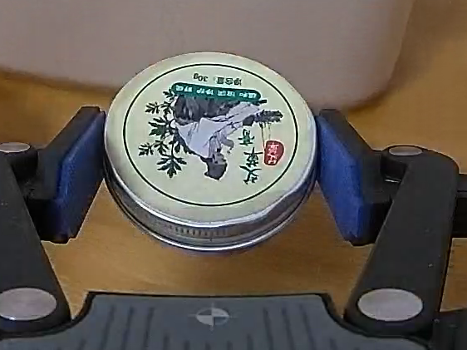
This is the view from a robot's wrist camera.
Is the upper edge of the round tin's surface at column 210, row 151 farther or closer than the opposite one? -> farther
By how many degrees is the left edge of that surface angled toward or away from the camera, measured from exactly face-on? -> 0°
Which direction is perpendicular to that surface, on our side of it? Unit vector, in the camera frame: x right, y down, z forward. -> [0.02, -0.52, -0.86]
